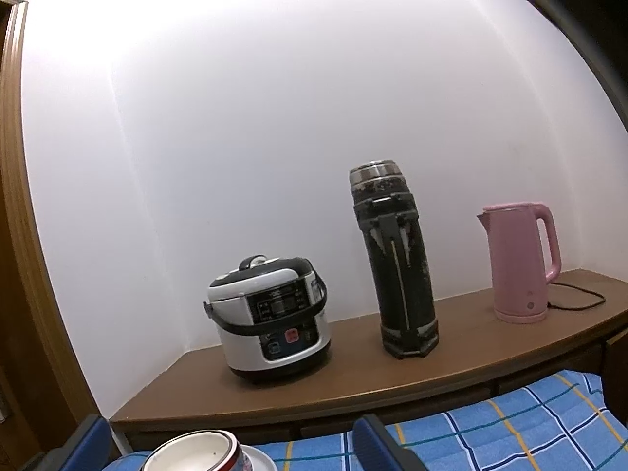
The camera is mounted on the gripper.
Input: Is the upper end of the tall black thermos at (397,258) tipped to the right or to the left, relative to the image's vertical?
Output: To the left.
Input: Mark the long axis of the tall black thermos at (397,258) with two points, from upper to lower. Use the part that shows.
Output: (370,162) and (411,358)
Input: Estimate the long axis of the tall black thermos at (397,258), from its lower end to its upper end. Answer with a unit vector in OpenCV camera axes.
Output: x=-0.26, y=-0.97, z=0.02
